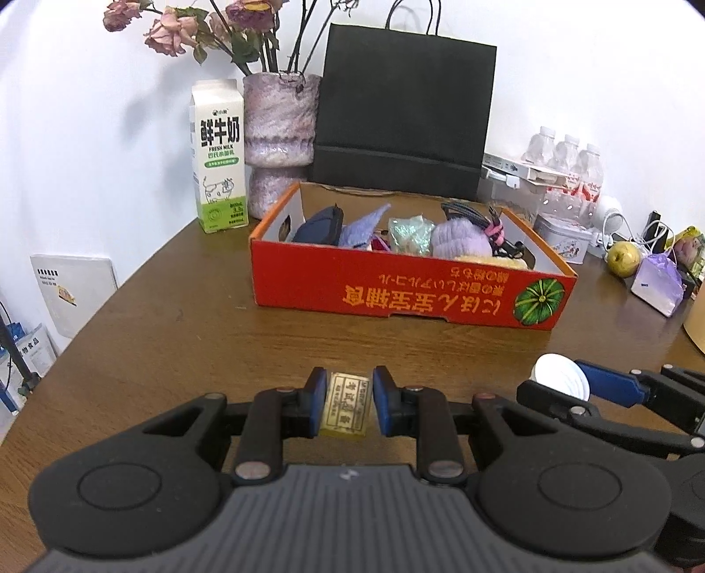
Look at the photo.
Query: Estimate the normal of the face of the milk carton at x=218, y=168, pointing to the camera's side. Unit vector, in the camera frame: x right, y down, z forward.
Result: [0.55, 0.46, -0.70]
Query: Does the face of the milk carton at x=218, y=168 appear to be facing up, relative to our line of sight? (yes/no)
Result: No
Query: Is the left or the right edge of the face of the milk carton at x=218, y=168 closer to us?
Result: The left edge
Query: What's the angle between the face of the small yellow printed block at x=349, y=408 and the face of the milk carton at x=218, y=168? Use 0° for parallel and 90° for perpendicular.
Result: 72 degrees
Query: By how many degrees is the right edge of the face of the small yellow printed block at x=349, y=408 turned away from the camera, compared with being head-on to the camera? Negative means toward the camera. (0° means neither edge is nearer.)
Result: 6
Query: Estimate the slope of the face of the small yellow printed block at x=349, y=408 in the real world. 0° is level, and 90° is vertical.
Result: 20 degrees
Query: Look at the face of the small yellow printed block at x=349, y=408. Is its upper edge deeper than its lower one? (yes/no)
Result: Yes
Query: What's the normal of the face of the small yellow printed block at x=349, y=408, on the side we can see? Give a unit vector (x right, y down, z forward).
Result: [0.10, -0.62, -0.78]
